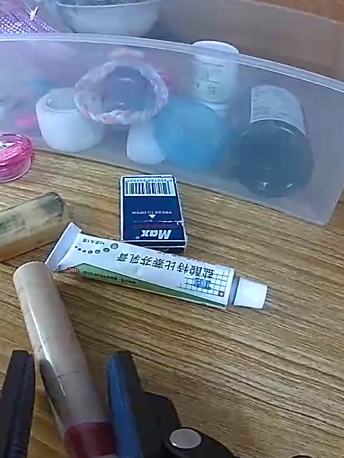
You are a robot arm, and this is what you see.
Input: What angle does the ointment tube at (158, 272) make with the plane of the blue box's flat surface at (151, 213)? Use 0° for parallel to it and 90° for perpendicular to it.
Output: 1 degree.
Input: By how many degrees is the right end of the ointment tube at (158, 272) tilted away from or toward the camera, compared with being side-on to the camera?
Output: Toward by 9 degrees.
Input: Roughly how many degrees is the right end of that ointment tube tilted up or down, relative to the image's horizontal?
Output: Down by 14 degrees.
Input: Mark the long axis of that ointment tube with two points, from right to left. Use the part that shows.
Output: (265, 299) and (50, 245)
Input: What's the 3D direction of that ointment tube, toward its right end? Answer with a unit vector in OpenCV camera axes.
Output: [0.97, 0.22, -0.13]
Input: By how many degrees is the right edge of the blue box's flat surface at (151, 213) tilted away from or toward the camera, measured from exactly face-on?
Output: Away by 2 degrees.
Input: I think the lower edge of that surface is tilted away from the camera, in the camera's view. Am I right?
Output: Nope.
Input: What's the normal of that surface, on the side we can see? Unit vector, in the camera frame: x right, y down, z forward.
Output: [0.06, -0.74, -0.67]
